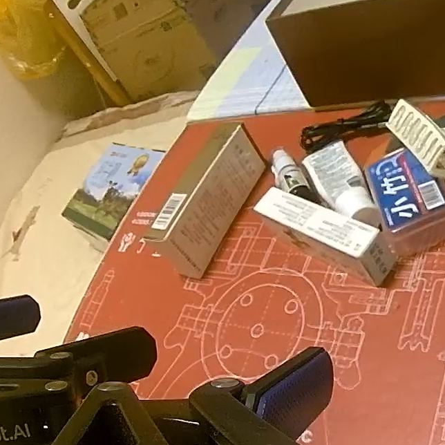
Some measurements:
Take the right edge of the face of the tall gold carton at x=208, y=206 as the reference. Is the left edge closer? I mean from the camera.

yes

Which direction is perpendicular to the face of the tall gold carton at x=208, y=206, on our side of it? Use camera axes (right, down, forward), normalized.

[0.68, 0.08, -0.73]

